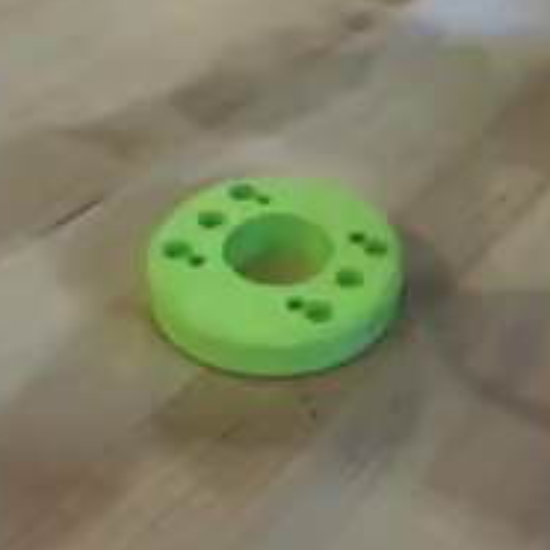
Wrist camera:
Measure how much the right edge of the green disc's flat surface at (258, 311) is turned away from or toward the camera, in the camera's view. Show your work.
Normal (right, down, forward): [0.00, -0.72, -0.70]
Result: toward by 1°
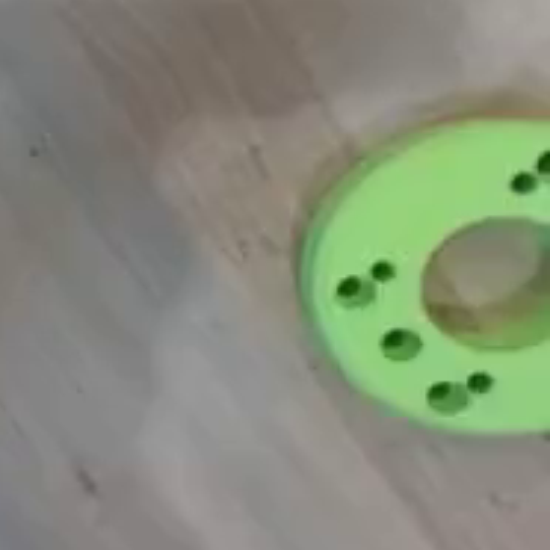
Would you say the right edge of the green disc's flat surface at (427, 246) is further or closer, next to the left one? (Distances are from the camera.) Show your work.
Normal (right, down, forward): [0.20, 0.20, -0.96]
Result: further
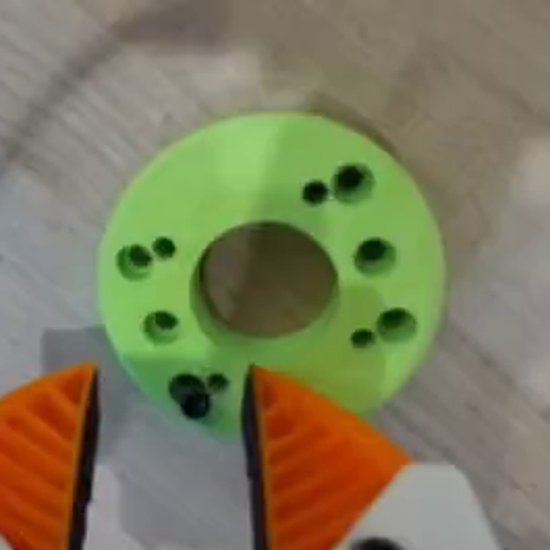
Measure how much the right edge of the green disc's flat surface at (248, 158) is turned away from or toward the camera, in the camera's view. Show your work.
Normal (right, down, forward): [-0.02, 0.24, -0.97]
Result: toward by 3°
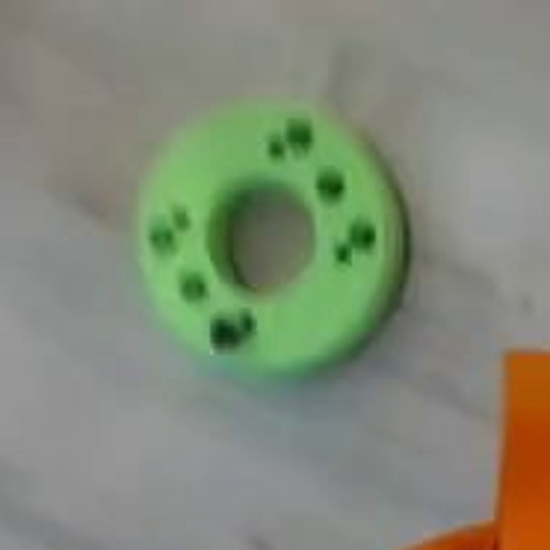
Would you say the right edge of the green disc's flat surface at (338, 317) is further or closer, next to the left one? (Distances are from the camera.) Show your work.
Normal (right, down, forward): [-0.33, -0.13, -0.94]
Result: closer
